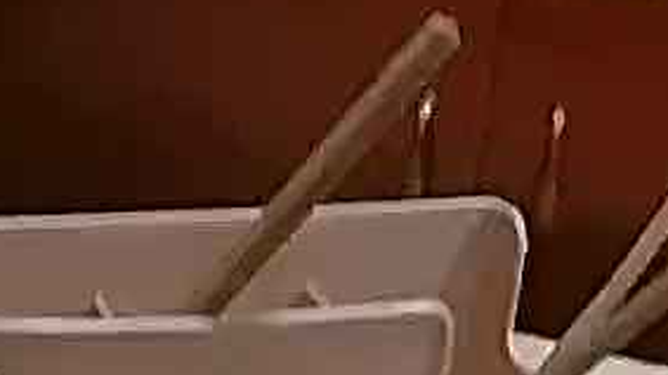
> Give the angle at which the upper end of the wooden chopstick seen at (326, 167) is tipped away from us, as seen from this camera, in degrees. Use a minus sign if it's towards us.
-19
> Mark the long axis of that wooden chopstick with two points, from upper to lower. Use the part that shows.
(453, 18) and (196, 314)
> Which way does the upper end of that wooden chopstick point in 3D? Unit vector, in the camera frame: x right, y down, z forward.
(0.63, -0.71, -0.33)
